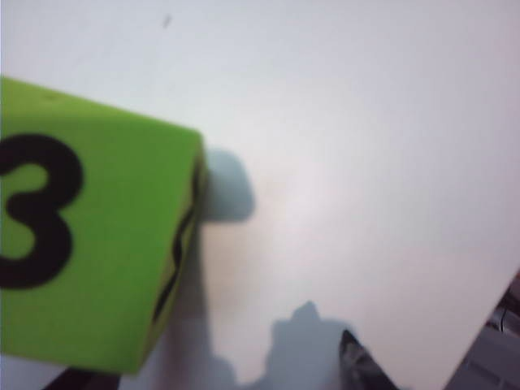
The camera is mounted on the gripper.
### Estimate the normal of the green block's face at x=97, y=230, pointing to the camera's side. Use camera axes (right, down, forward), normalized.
[0.20, 0.06, -0.98]

